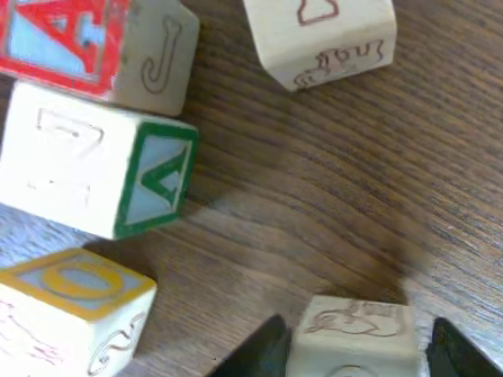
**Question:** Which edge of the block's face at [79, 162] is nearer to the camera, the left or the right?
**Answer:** the right edge

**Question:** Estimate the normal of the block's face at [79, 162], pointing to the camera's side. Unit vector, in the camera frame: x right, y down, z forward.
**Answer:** (-0.33, 0.10, -0.94)

